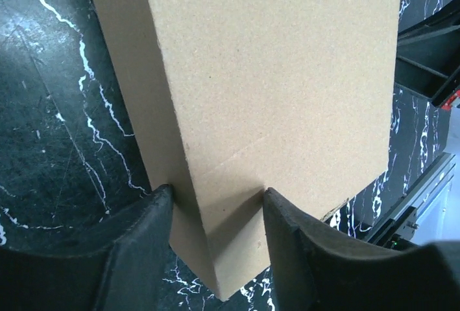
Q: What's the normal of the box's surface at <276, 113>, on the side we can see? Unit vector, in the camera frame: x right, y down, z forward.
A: [0.60, 0.22, -0.77]
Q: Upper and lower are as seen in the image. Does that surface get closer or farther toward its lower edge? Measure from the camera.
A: Farther.
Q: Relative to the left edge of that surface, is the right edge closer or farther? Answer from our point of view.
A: Farther.
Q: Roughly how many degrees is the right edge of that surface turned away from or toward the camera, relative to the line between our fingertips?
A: Away by 35°.
